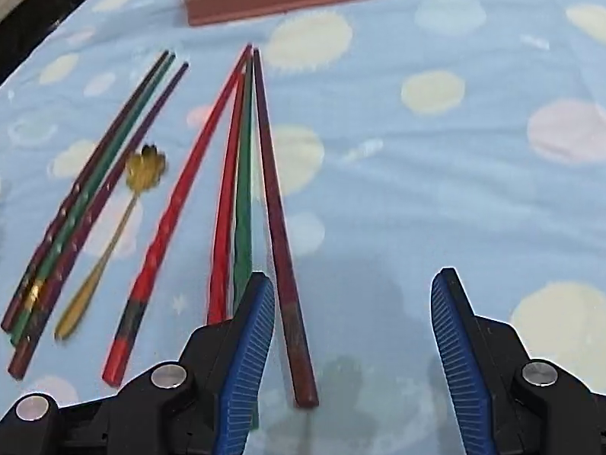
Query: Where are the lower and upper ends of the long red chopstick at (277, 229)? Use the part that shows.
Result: (308, 408) and (255, 48)
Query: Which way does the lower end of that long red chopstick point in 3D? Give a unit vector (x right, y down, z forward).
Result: [0.15, 0.76, -0.63]
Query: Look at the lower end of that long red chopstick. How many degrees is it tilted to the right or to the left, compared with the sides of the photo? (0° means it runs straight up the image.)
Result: 8 degrees to the right
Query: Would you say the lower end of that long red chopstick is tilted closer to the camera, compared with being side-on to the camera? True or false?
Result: True
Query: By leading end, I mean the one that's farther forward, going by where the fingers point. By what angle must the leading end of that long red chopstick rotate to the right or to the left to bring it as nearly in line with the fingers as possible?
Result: Turn it 14 degrees to the right
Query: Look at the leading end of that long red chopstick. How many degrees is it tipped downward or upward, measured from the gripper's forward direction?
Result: 29 degrees upward
